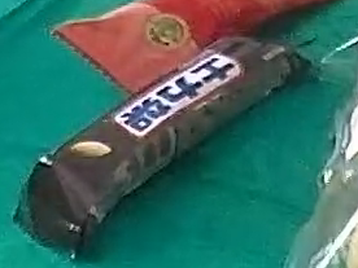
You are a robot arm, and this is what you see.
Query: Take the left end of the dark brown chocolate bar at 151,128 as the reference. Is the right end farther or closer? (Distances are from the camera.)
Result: farther
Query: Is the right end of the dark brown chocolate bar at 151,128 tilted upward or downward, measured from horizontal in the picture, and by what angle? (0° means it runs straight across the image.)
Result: up by 36°
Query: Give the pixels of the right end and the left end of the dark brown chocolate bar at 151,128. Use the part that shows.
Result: 285,38 and 25,228
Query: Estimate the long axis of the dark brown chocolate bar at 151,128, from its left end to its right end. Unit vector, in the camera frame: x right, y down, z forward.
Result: (0.60, -0.49, 0.63)
